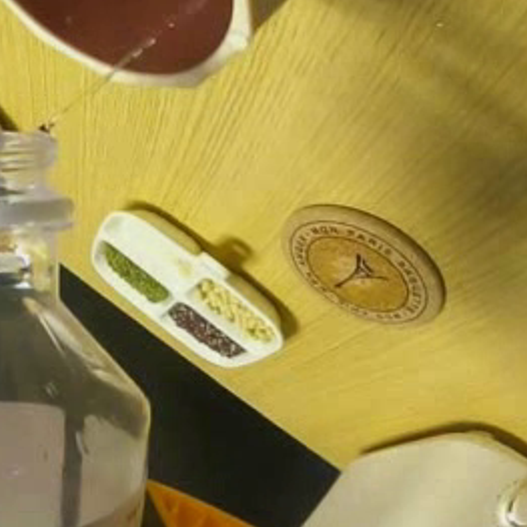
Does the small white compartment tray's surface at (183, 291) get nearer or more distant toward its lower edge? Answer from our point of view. More distant.
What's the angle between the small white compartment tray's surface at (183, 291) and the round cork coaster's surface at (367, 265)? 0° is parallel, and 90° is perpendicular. 3 deg.
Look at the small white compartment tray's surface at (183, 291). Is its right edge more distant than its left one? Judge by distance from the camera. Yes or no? No.
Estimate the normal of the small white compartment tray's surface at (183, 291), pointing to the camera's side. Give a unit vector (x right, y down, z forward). [-0.54, 0.64, -0.55]
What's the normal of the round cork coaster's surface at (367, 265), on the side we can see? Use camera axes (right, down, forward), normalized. [-0.53, 0.68, -0.52]
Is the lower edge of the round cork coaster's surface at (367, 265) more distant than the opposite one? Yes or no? Yes.
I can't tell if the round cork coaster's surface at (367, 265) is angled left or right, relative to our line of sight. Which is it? Left.
